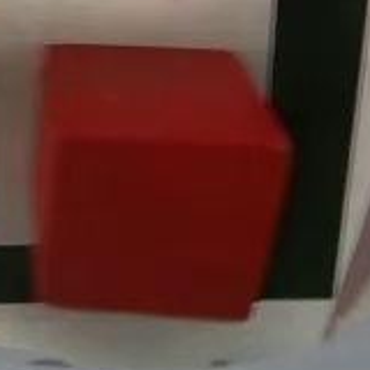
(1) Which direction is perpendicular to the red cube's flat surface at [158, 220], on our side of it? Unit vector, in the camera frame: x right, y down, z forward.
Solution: [0.14, 0.54, -0.83]
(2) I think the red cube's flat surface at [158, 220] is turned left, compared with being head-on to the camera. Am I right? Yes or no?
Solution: no
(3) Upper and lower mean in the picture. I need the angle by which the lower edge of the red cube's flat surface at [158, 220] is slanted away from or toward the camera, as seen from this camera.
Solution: away by 35°
